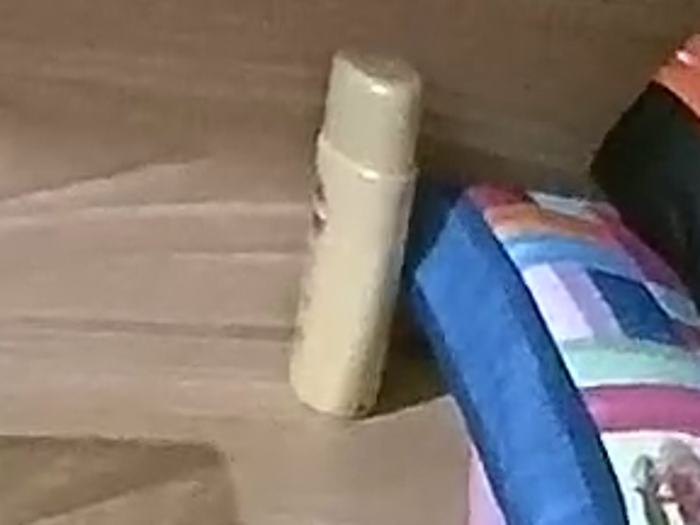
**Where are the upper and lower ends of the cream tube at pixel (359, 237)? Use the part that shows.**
(379, 55) and (332, 418)

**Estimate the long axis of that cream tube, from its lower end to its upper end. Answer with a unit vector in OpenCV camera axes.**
[0.14, -0.90, -0.41]

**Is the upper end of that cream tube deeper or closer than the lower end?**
Closer

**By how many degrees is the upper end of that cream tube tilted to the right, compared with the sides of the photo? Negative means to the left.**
7

